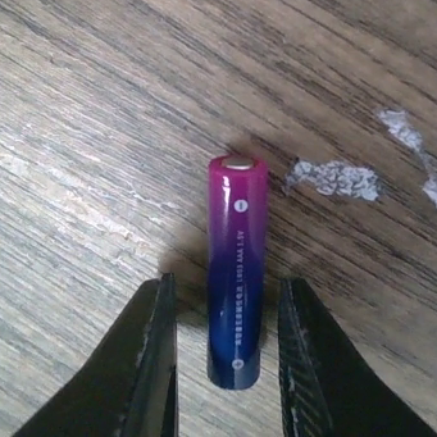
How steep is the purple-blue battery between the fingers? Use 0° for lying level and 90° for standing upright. 0°
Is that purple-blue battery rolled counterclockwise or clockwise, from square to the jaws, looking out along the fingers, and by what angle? clockwise by 2°
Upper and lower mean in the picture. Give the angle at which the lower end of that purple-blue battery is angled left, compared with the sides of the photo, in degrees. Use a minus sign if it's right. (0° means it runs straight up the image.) 2
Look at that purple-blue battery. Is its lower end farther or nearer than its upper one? farther
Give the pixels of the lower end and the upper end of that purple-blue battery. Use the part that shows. (232, 388) and (239, 155)
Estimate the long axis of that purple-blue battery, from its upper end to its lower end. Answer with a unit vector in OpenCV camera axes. [-0.02, 0.91, 0.42]
